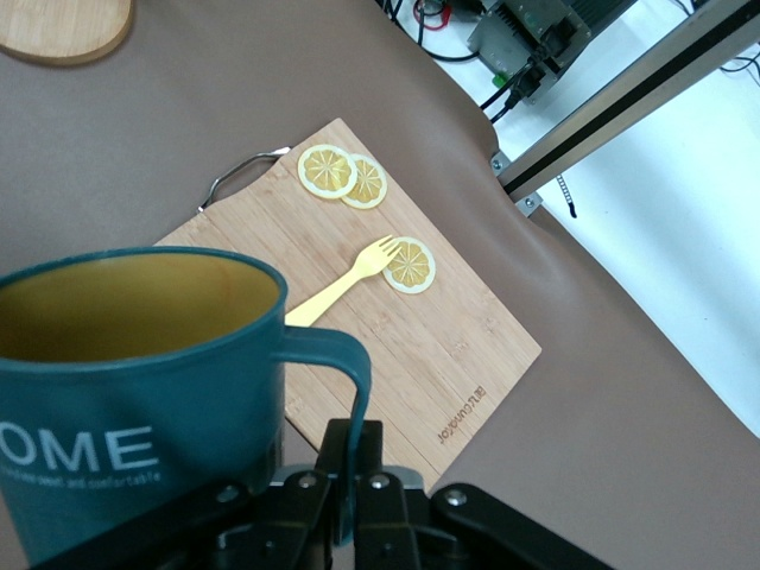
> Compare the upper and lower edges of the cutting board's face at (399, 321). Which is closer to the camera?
lower
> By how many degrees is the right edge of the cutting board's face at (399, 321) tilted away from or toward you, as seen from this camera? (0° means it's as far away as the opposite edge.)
away by 21 deg
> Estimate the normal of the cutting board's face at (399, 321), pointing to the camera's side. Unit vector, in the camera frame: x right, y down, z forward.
[0.31, -0.22, -0.92]
